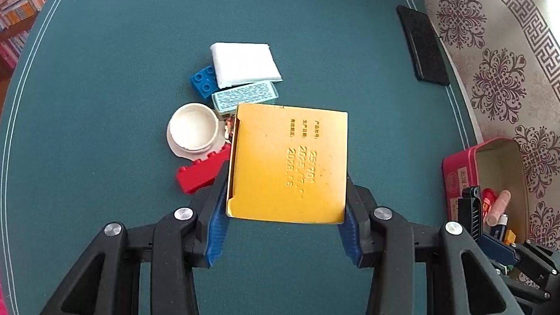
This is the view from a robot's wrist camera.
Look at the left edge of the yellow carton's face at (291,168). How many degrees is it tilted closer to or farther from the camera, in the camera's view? 5° closer
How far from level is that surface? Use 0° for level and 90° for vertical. 11°
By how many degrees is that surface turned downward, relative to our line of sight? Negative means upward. -2
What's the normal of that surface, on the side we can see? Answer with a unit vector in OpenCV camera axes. [0.05, -0.07, -1.00]
